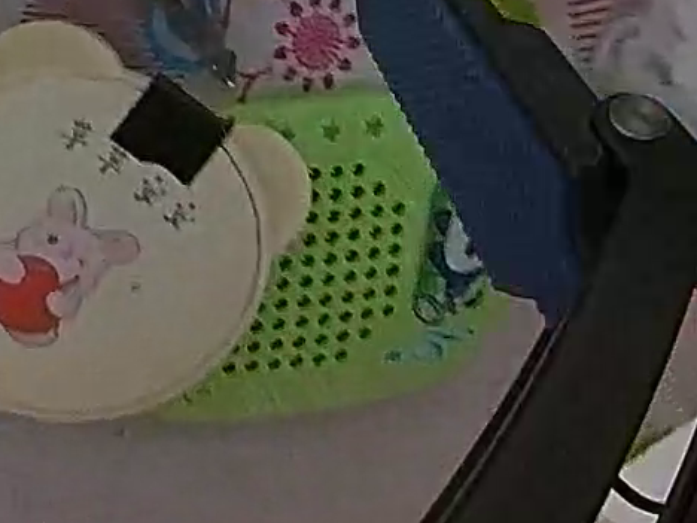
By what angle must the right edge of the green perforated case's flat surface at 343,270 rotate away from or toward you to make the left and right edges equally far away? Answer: turn it 22° toward me
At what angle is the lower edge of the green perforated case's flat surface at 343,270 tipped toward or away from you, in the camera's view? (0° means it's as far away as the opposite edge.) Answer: 20° away from me
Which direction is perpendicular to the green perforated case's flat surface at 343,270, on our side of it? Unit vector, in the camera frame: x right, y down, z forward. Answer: (0.35, 0.31, -0.88)
